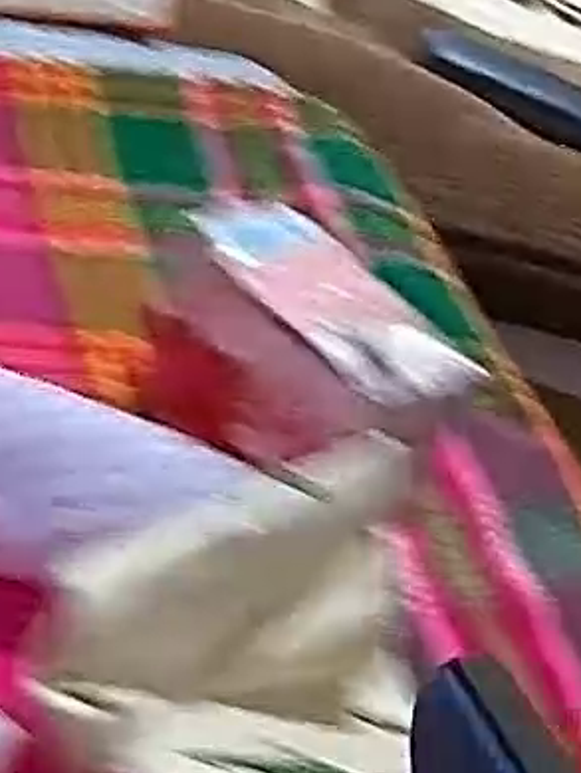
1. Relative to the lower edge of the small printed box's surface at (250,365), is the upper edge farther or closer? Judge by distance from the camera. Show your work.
Normal (right, down, forward): x=-0.71, y=0.13, z=-0.69
Result: closer
